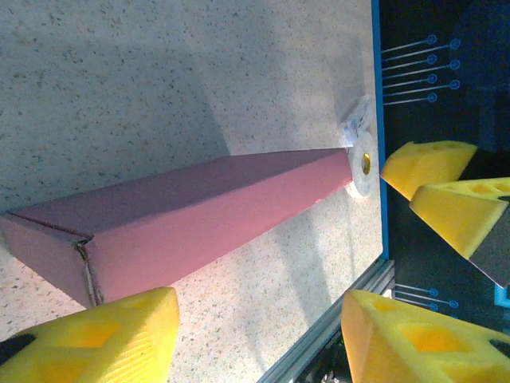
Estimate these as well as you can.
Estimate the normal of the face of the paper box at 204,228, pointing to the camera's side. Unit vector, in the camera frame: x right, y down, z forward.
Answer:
x=0.73, y=-0.01, z=-0.68
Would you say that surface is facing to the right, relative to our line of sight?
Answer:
Yes.
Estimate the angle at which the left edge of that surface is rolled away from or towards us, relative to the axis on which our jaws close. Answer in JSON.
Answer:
{"direction": "towards", "degrees": 48}
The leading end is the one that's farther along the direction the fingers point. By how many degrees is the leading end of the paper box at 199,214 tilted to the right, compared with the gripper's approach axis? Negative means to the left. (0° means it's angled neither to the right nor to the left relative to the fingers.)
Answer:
44
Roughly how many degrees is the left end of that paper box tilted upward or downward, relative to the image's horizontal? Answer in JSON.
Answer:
{"direction": "down", "degrees": 19}
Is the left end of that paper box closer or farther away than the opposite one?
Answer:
Closer.
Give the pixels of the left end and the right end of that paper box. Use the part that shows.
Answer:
15,279 and 349,161
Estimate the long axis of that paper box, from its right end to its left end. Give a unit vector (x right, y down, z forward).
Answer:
x=-0.71, y=0.24, z=-0.66
